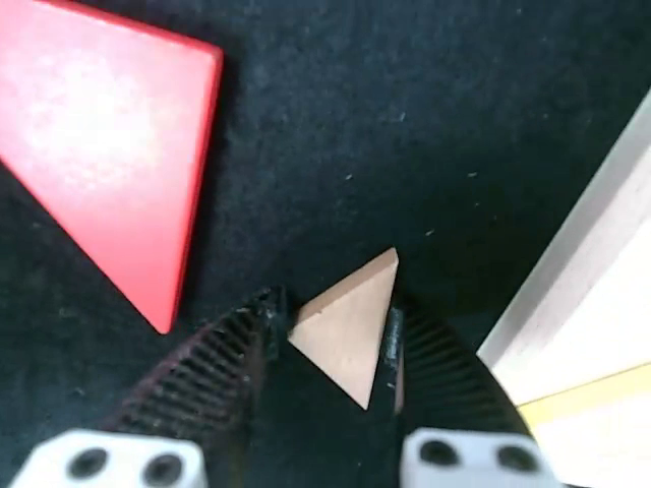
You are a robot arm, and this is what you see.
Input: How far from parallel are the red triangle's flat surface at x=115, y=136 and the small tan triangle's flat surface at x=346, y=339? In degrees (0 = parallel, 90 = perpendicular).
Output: 5 degrees
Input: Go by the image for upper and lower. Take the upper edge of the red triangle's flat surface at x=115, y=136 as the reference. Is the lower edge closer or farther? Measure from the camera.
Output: farther
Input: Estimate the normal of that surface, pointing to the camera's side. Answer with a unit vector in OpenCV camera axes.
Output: (-0.04, 0.49, -0.87)
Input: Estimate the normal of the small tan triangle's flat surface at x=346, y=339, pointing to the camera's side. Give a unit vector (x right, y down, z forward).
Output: (0.03, 0.54, -0.84)
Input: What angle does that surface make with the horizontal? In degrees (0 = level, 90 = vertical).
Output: 3 degrees
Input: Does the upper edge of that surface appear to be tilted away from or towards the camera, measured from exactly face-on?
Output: towards the camera
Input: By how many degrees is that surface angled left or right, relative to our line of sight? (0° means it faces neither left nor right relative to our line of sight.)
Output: 5 degrees right
